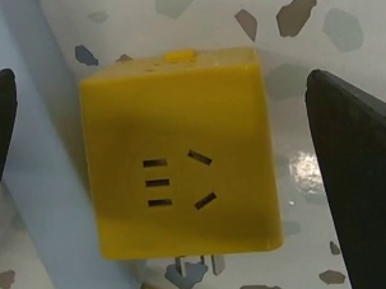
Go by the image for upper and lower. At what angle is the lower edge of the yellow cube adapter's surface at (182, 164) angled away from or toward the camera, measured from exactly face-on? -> 18 deg away
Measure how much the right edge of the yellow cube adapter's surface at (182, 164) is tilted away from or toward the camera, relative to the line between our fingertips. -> 8 deg toward
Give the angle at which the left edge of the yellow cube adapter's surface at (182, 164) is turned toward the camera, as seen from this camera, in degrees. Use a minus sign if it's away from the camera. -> -6
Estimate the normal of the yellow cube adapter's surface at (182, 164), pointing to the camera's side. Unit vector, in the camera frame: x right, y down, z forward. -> (-0.08, 0.26, -0.96)
